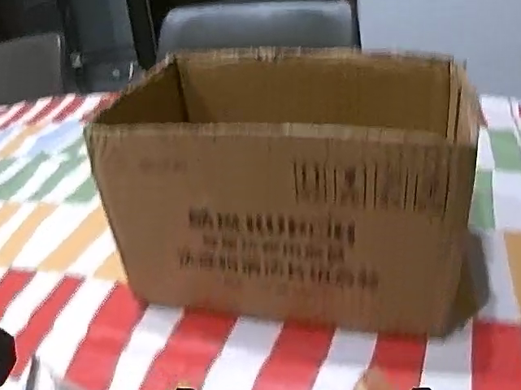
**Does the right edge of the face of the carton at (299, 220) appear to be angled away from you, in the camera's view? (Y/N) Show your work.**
Normal (right, down, forward): x=-0.29, y=0.56, z=-0.78
Result: N

